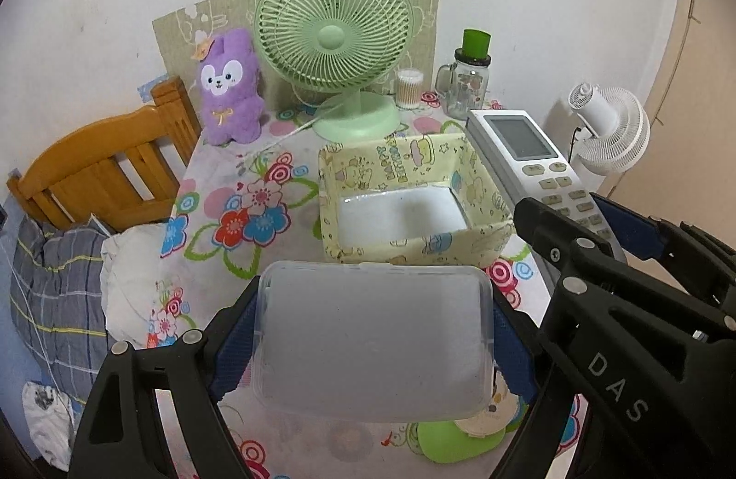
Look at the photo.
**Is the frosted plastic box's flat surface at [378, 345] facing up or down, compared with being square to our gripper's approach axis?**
Up

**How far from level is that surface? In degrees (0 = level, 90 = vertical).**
14 degrees

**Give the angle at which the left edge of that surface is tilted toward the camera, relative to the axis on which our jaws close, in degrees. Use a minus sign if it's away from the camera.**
-2

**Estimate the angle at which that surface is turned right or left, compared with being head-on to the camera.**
0 degrees

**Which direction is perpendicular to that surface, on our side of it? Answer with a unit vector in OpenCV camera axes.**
[-0.04, -0.32, -0.95]

